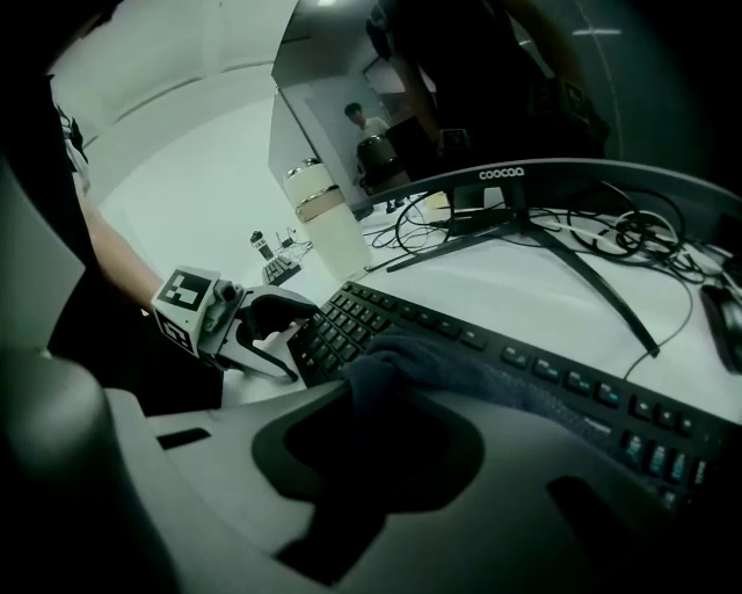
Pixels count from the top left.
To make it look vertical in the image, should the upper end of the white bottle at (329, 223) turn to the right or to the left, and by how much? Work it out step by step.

Ends: upper (298, 163); lower (358, 278)
Result: Turn it 27 degrees right

